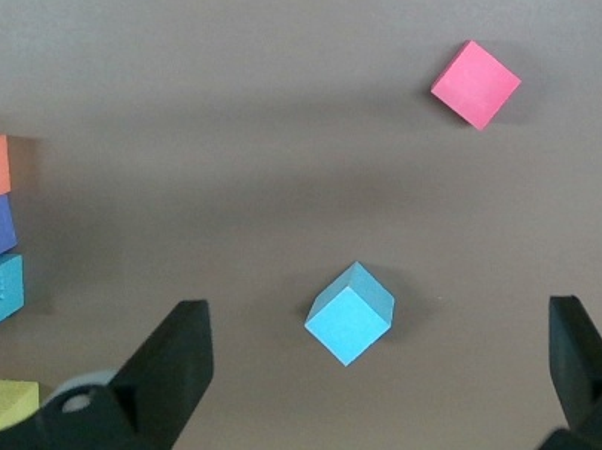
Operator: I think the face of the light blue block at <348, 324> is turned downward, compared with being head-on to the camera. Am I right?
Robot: yes
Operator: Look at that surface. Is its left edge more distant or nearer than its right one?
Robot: more distant
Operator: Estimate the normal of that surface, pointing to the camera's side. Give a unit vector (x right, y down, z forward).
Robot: [-0.23, 0.32, -0.92]
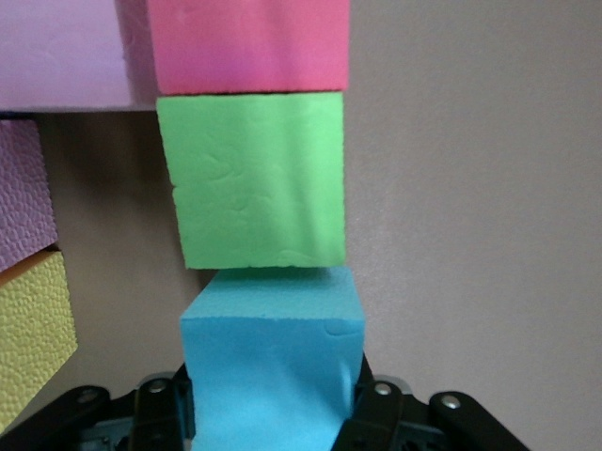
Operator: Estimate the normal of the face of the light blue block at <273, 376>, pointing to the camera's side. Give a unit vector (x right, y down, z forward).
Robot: [-0.03, 0.24, -0.97]
